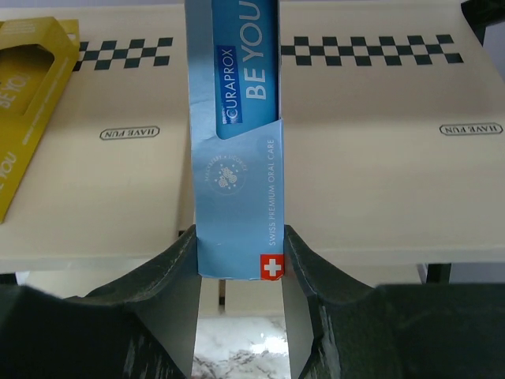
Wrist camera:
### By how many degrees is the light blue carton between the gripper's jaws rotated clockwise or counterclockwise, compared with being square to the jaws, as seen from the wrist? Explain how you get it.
Ends: upper (229, 0); lower (245, 279)
Axis, lower to upper (right, down, forward): [-0.05, -0.99, -0.10]
Fingers: [0.00, -0.76, 0.65]
Result: CCW by 3 degrees

